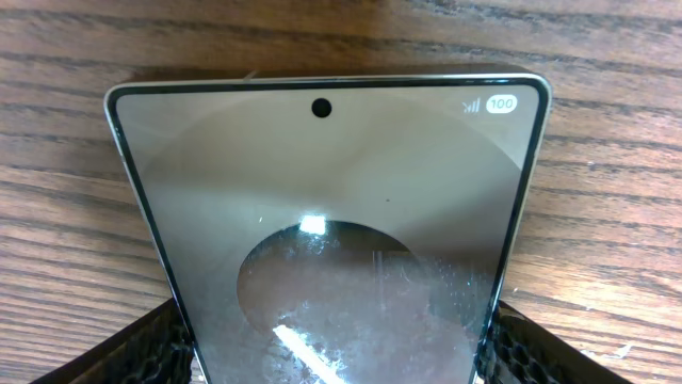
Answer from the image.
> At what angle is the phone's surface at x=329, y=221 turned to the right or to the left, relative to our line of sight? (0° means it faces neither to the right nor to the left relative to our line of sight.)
3° left.
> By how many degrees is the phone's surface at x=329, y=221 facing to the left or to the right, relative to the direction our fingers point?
1° left.
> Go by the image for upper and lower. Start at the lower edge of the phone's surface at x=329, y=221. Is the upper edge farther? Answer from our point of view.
No.
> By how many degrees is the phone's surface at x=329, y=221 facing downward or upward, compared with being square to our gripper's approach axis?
1° down.
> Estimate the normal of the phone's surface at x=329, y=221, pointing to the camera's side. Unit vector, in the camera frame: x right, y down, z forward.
(-0.02, 0.46, -0.89)
